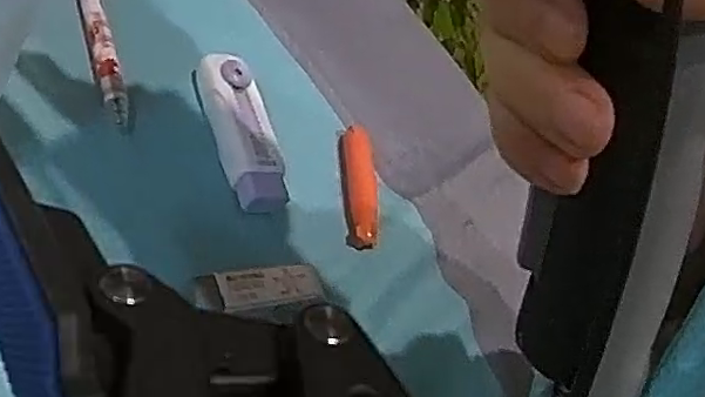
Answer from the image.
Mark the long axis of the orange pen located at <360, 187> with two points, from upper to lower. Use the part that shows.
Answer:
<353, 125> and <364, 250>
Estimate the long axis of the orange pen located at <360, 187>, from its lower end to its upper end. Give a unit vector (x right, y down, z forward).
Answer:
[-0.11, -0.77, 0.63]
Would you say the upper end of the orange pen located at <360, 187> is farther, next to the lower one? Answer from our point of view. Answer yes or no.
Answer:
yes
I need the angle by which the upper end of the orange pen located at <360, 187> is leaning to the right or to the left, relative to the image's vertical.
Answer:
left by 5°
